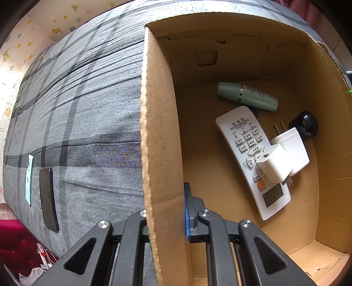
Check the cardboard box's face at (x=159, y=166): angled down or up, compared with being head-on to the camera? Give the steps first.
Normal (right, down, forward): x=0.90, y=-0.20, z=-0.39
Result: up
